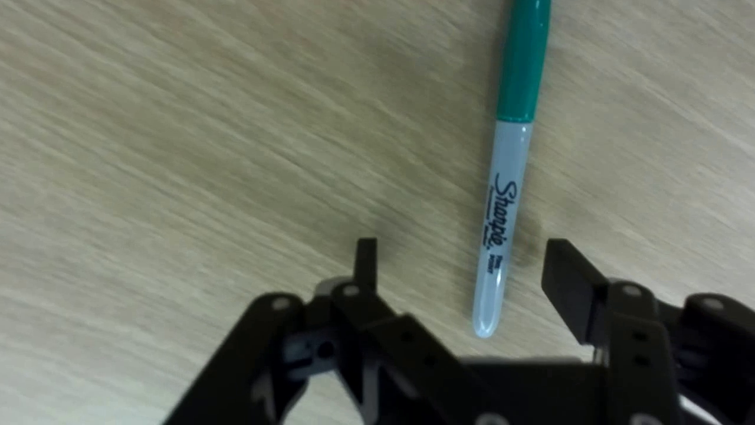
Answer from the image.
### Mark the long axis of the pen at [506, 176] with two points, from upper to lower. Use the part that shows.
[532, 0] and [483, 337]

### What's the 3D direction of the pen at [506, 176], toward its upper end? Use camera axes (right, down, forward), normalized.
[0.04, -0.94, -0.34]

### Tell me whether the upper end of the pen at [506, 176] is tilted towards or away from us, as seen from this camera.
Towards us

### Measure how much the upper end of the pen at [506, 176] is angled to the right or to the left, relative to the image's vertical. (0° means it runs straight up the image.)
8 deg to the right

